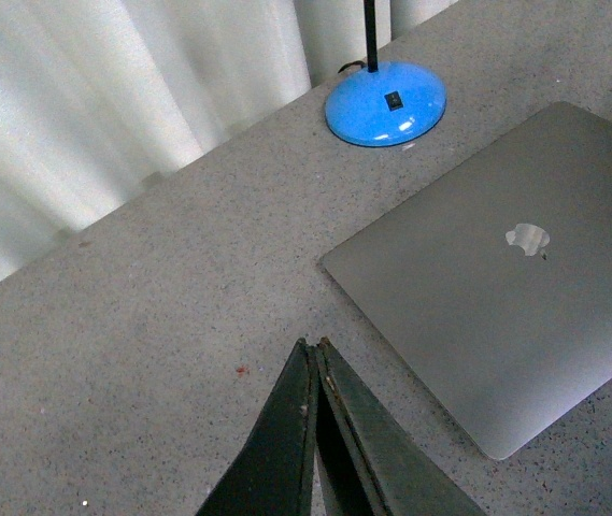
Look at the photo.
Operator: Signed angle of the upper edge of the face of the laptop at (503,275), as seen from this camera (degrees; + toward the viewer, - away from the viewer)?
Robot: -32
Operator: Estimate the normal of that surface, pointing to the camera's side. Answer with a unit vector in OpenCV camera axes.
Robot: (-0.19, -0.56, -0.81)
